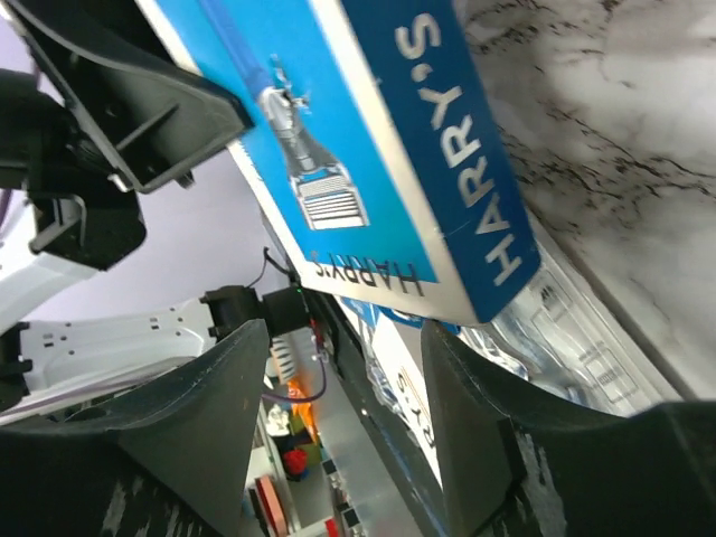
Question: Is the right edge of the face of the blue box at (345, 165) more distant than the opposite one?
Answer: No

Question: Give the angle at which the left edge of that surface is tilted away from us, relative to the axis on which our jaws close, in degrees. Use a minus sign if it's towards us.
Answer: 47

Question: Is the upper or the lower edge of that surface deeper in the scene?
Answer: Lower

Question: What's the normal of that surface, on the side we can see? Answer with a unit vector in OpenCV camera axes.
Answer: [-0.72, 0.52, -0.45]

